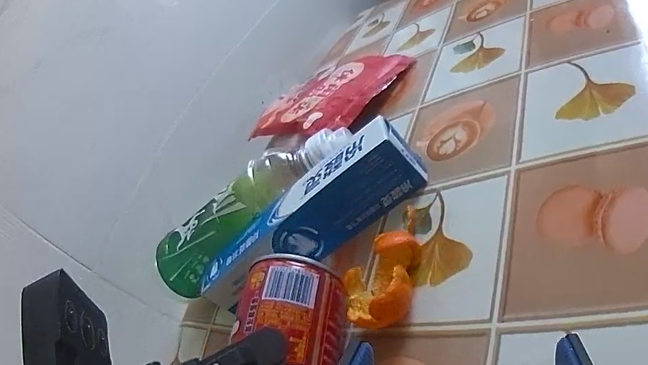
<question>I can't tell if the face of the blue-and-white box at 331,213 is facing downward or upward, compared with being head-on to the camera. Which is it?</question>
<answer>down</answer>
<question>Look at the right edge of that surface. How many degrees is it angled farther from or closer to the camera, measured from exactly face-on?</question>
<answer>0°</answer>
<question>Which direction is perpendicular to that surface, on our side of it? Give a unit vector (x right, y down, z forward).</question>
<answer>[-0.02, 0.53, -0.85]</answer>
